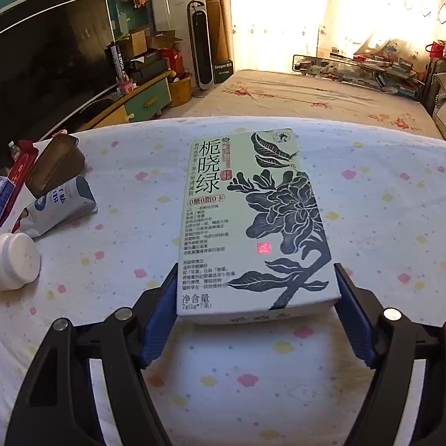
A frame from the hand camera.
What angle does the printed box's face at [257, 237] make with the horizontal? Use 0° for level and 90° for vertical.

4°

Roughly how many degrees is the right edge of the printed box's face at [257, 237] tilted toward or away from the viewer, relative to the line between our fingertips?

5° toward the viewer

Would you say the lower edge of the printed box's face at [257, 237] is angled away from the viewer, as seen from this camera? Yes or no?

No

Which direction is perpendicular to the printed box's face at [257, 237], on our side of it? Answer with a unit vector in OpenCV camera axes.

x=-0.20, y=-0.52, z=-0.83

